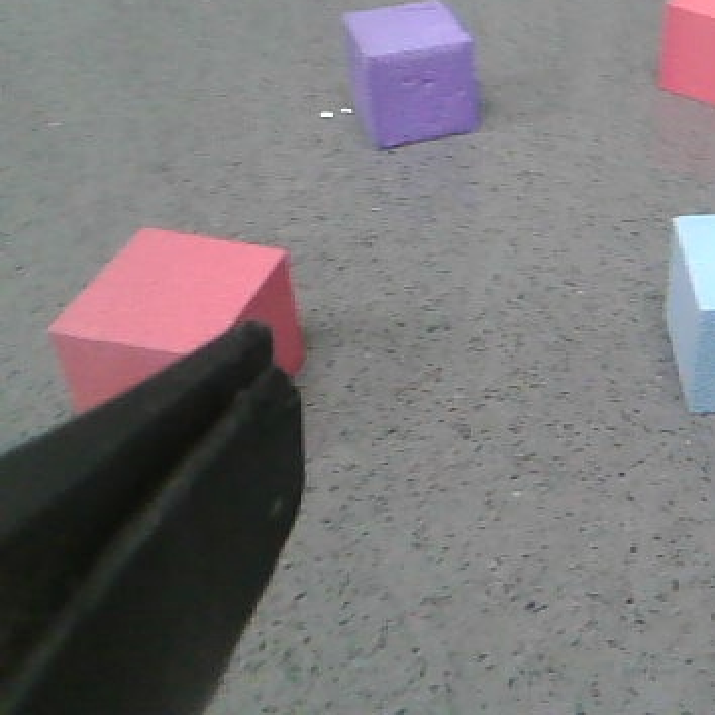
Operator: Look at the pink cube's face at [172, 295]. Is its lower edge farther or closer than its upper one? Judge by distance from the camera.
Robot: Closer.
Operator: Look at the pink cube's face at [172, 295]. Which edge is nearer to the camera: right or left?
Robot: Right.
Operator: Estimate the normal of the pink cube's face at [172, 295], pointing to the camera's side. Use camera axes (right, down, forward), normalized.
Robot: x=-0.12, y=-0.70, z=-0.70
